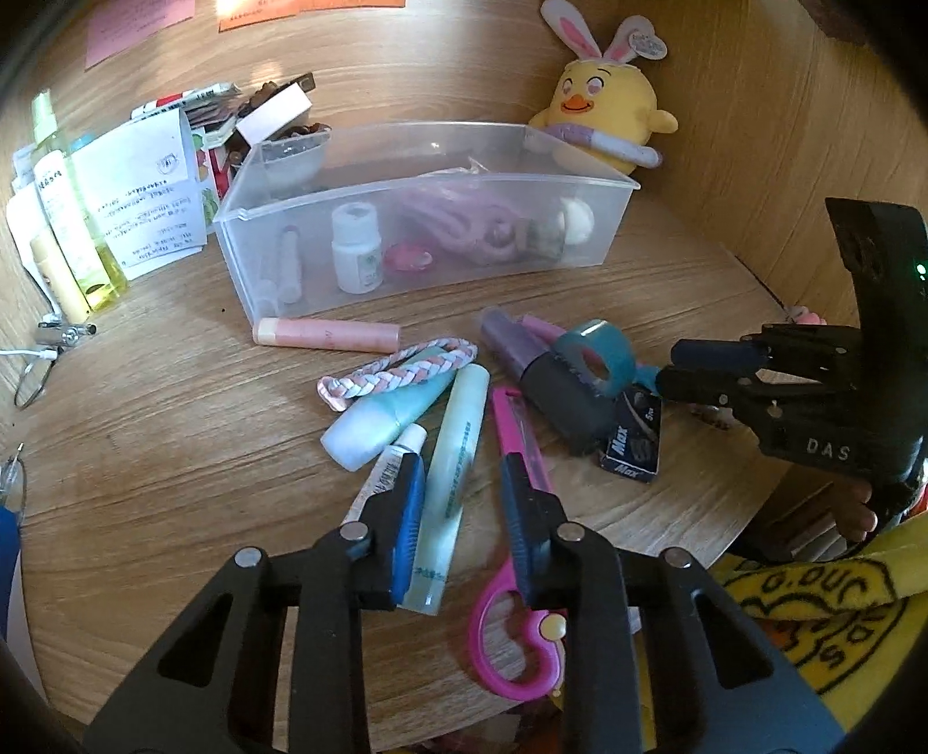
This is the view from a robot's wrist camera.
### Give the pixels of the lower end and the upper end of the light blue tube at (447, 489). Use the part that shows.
(420, 613) and (473, 363)

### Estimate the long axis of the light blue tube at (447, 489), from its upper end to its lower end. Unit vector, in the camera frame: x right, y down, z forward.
x=-0.17, y=0.76, z=-0.62

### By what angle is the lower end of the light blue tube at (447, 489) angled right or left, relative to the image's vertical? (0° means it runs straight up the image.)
12 deg left

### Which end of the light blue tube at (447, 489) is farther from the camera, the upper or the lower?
upper

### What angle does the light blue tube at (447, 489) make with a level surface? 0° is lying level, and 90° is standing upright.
0 deg

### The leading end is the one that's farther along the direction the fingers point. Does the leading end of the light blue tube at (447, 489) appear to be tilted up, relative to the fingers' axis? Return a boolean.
true

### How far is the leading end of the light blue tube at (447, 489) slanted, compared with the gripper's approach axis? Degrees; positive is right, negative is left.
12

